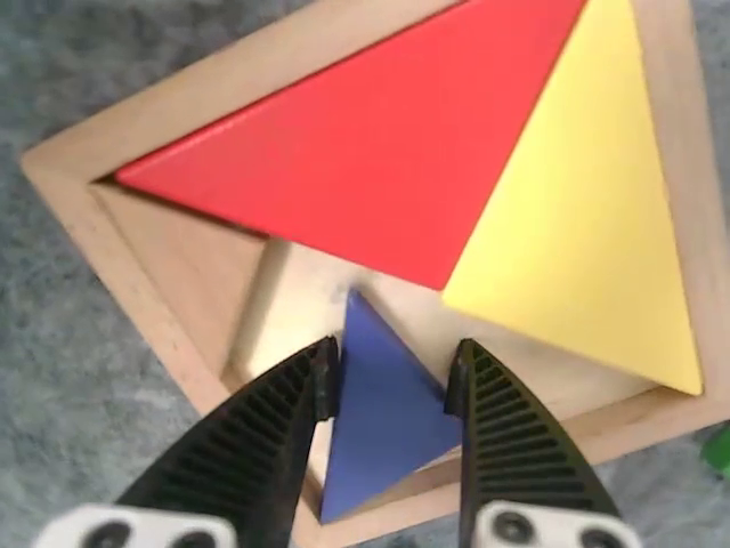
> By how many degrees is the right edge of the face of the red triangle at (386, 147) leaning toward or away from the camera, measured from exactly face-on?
away from the camera by 6 deg
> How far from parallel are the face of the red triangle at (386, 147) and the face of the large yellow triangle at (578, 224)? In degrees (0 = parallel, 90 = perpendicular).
1 deg
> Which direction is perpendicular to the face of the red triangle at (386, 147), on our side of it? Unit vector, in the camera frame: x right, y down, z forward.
x=0.07, y=0.37, z=-0.93
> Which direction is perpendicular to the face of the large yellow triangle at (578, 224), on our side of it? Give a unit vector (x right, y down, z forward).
x=0.08, y=0.35, z=-0.93
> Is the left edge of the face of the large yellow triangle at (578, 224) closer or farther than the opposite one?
closer
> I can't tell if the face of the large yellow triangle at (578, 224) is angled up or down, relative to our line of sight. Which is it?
down
